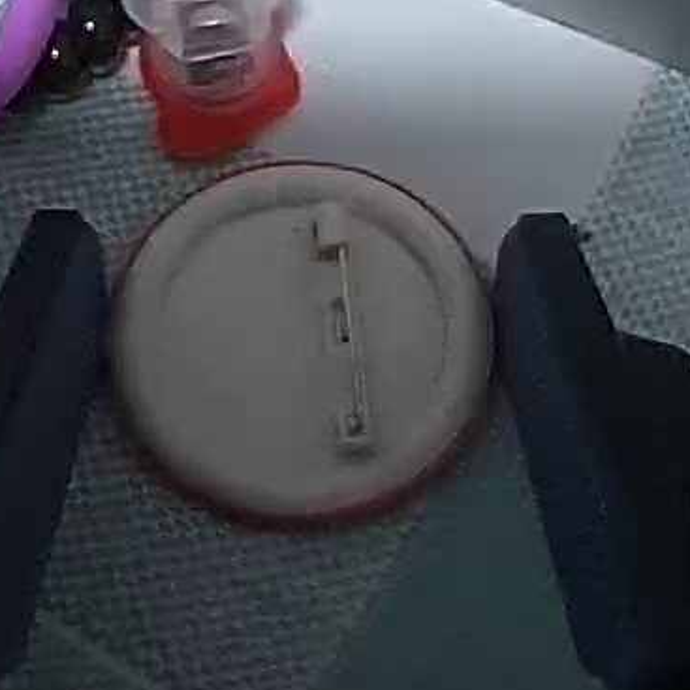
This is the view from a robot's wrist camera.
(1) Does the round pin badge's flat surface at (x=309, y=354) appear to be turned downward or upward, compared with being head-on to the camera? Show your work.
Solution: Normal (right, down, forward): x=0.01, y=-0.28, z=-0.96
Result: up
